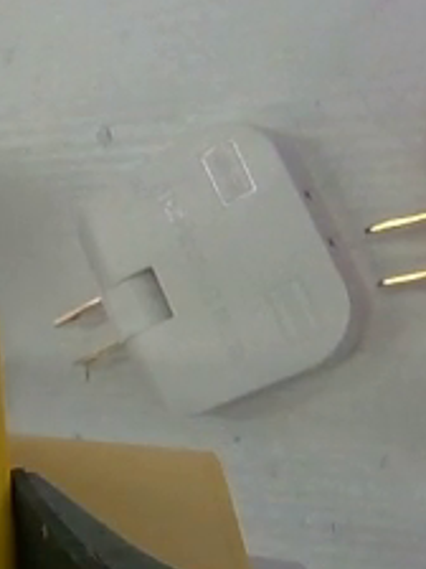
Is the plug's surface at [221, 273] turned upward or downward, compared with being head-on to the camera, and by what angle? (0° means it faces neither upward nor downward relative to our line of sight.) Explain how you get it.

Normal (right, down, forward): (-0.37, -0.01, -0.93)
Result: 1° up

